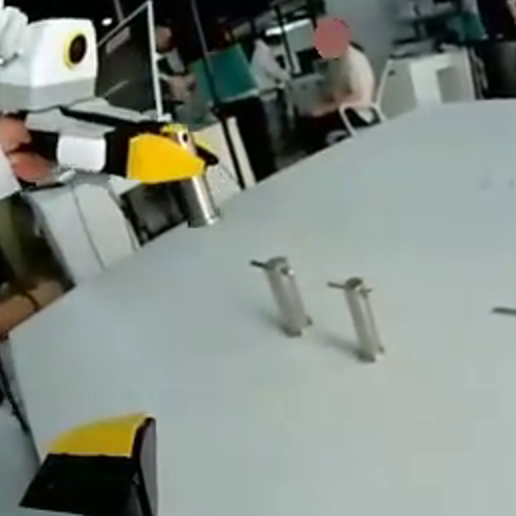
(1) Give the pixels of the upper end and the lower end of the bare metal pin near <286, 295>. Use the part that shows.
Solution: <273, 255> and <300, 335>
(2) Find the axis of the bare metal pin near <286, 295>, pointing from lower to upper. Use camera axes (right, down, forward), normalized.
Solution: x=-0.30, y=-0.87, z=-0.38
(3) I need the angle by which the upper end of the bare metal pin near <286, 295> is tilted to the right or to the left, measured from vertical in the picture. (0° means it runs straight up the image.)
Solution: left by 18 degrees
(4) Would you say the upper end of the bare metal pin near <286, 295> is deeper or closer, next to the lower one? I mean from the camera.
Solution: closer
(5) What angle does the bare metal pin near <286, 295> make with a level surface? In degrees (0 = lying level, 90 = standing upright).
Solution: 89 degrees
